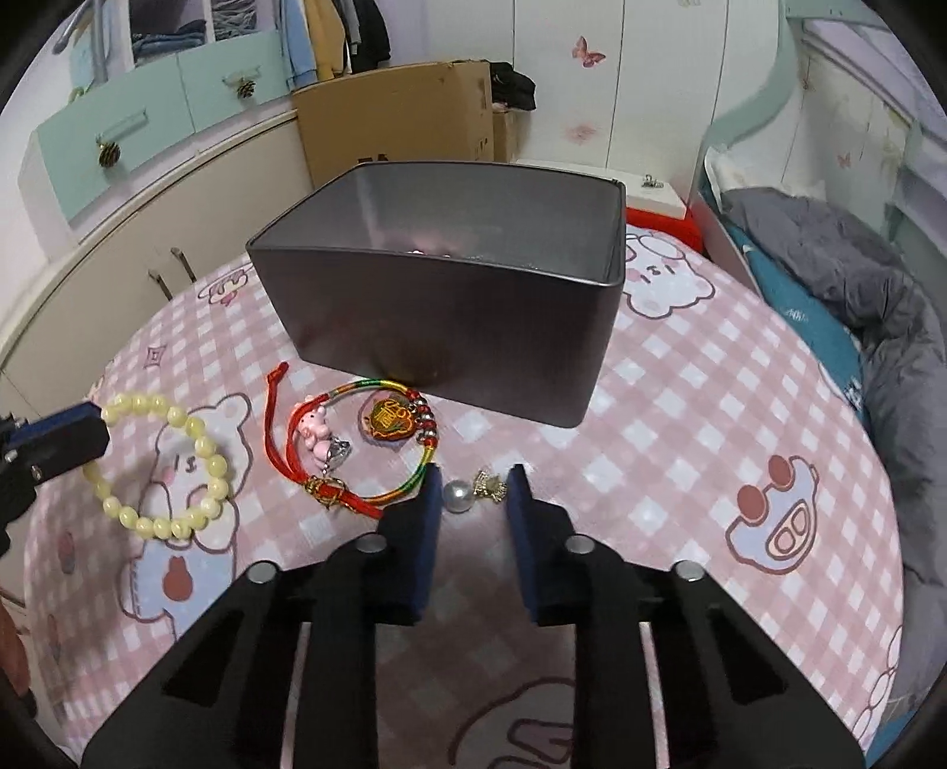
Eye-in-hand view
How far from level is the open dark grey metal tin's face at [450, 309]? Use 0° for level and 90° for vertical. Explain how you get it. Normal (right, down, forward): x=-0.32, y=0.75, z=-0.58
Up: x=-0.05, y=-0.61, z=-0.79
Result: 89°
